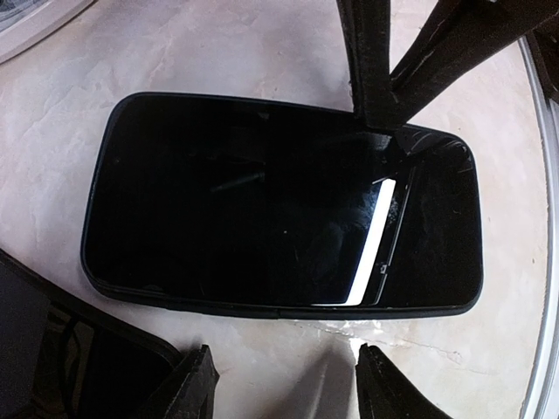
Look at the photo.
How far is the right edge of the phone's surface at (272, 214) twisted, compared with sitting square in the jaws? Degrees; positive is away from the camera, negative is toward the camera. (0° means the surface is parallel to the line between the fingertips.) 7
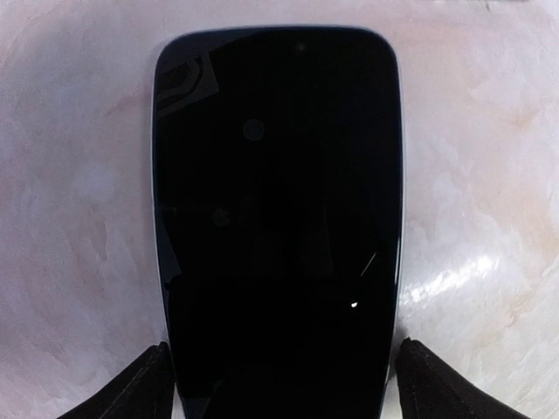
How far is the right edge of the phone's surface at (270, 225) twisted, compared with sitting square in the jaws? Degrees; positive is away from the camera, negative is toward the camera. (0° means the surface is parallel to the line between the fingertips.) 0
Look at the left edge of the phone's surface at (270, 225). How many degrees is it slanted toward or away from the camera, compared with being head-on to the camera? Away by 2°.
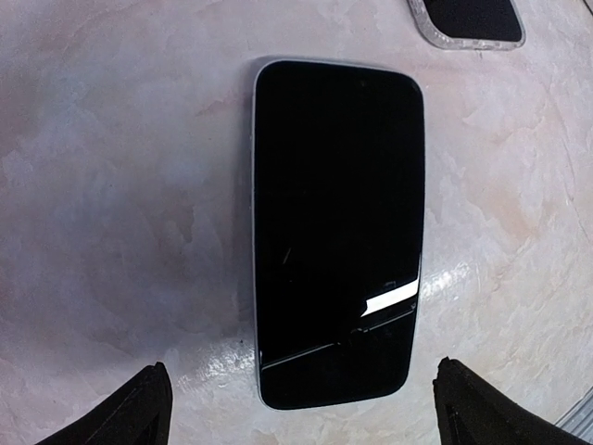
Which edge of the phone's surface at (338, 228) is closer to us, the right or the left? Left.
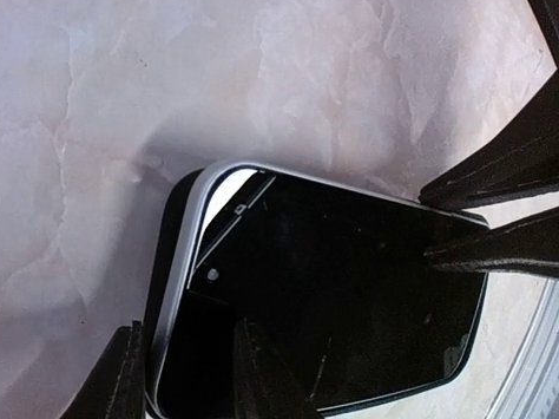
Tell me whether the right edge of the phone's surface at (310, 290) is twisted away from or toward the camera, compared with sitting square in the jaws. Away.
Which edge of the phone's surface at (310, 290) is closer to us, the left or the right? Left.
